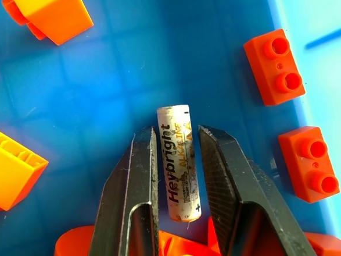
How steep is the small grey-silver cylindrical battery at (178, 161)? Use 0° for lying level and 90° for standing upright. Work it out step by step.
Ends: lower (185, 222); upper (172, 105)
Axis, upper to lower (right, down, forward): (0.11, 0.99, 0.11)
Up: (0.15, 0.02, -0.99)
Result: 4°.
